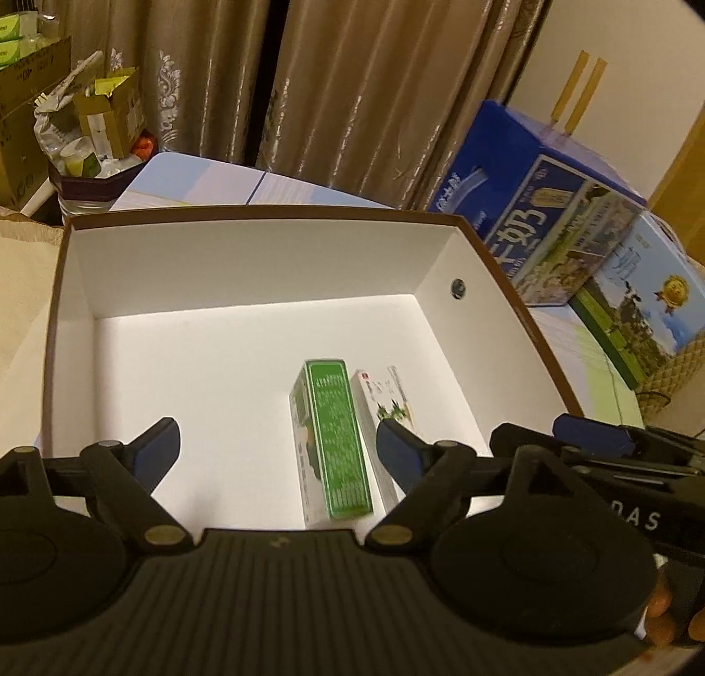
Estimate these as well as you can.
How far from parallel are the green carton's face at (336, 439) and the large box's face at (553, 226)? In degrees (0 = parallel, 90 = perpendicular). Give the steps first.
Normal (right, down, forward): [0.31, -0.56, -0.77]
Other normal: [0.28, 0.83, -0.48]
Result: 90 degrees

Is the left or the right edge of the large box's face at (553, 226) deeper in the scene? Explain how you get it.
Normal (right, down, forward): [0.28, 0.83, -0.48]
Result: The right edge

